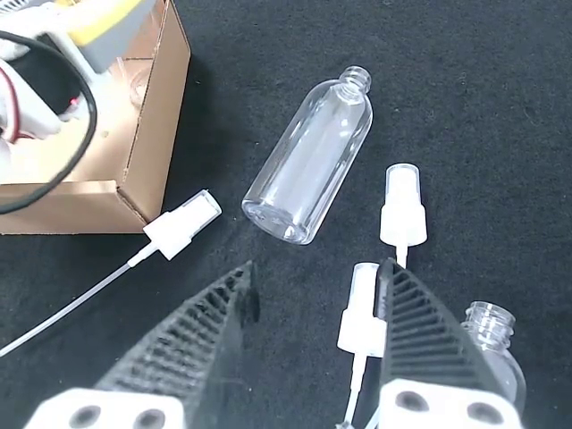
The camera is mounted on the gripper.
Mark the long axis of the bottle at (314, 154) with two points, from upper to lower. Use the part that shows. (363, 69) and (269, 233)
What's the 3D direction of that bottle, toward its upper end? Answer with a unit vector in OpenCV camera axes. (0.47, -0.83, 0.31)
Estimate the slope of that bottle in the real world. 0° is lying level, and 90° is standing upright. 1°
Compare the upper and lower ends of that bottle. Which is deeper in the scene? the upper end
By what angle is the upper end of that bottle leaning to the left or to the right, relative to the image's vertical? 30° to the right
